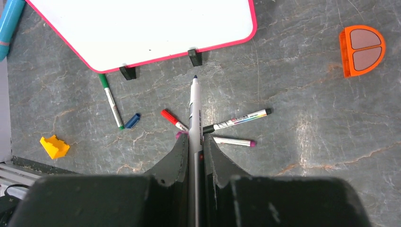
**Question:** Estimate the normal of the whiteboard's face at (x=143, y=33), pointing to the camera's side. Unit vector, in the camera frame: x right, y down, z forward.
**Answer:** x=-0.19, y=0.78, z=-0.60

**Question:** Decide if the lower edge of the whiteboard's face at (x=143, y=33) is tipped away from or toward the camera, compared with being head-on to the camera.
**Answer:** Away from the camera

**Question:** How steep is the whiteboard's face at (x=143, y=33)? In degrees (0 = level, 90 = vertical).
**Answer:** 47°

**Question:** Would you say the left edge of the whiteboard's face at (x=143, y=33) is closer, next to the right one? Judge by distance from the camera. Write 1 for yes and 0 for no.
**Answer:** 0

